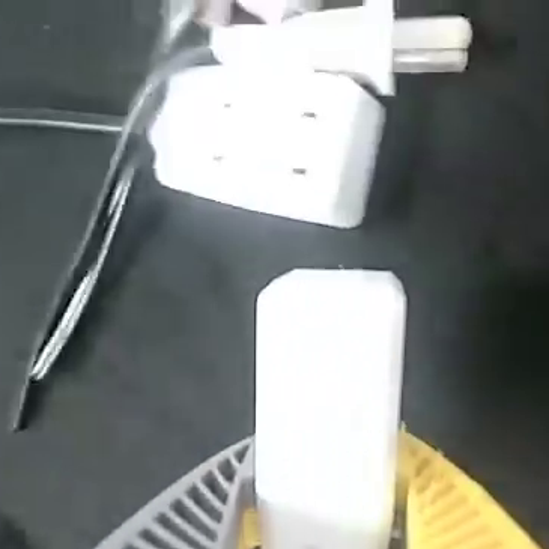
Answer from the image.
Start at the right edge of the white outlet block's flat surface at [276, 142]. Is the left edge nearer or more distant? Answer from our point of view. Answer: More distant.
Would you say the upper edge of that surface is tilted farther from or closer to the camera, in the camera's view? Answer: Farther.
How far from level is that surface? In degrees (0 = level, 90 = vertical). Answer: 2 degrees.
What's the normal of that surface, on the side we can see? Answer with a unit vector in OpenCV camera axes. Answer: (-0.46, -0.07, -0.89)
